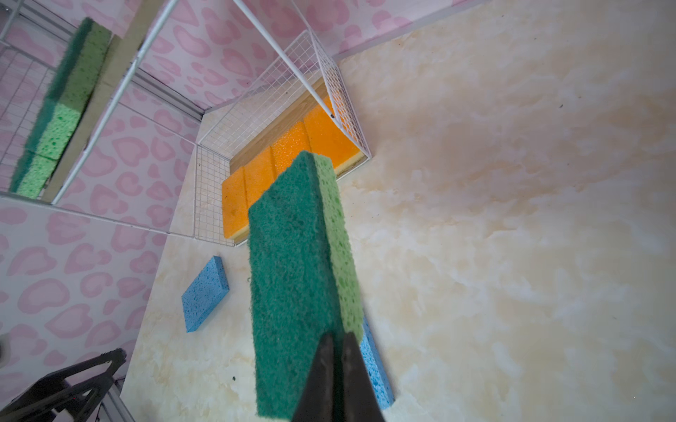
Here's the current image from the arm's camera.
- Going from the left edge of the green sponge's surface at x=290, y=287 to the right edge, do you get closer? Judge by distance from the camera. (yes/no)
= yes
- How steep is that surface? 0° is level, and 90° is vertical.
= 11°
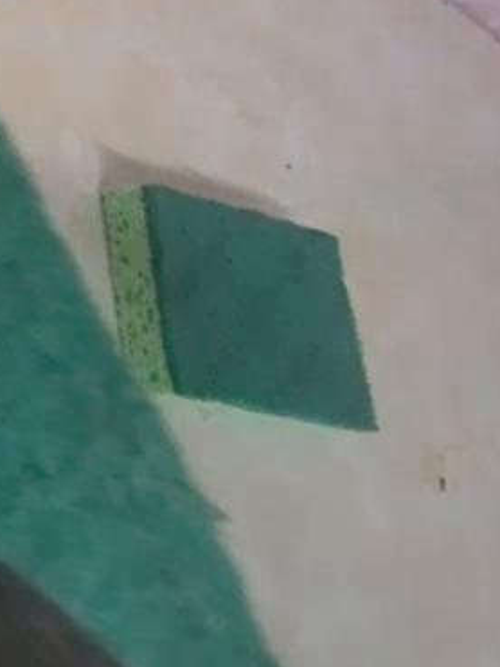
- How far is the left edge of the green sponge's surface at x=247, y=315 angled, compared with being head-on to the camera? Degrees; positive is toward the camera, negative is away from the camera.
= 60
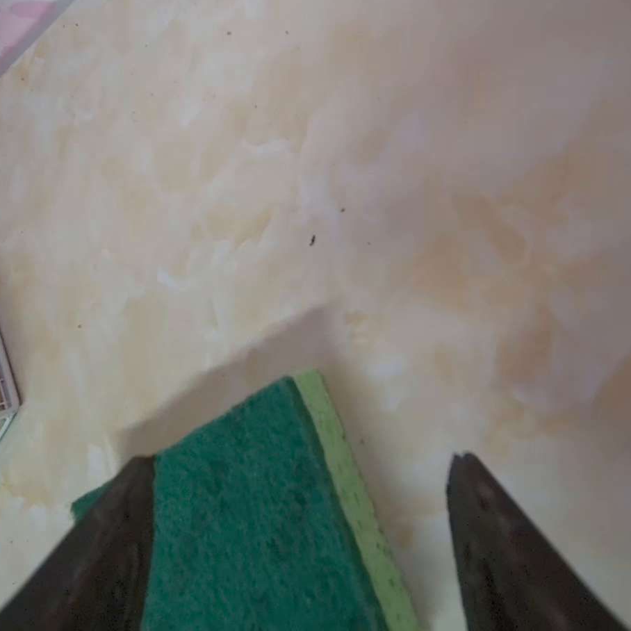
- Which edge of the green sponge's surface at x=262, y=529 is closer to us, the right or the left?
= the right edge
